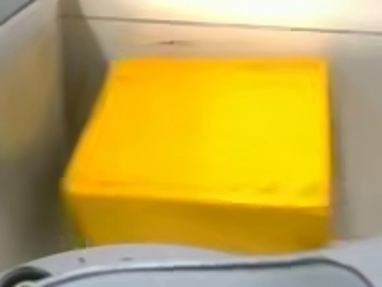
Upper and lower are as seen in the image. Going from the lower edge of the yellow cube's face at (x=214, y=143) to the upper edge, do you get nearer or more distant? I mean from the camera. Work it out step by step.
Normal (right, down, forward): [-0.06, -0.71, -0.70]
Result: More distant.
